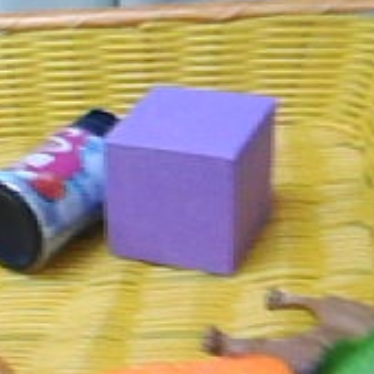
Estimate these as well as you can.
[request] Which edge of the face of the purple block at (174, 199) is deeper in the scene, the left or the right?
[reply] the left edge
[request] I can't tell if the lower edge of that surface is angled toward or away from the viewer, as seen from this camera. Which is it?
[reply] away from the viewer
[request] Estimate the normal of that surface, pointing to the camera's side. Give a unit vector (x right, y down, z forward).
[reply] (-0.34, 0.47, -0.82)
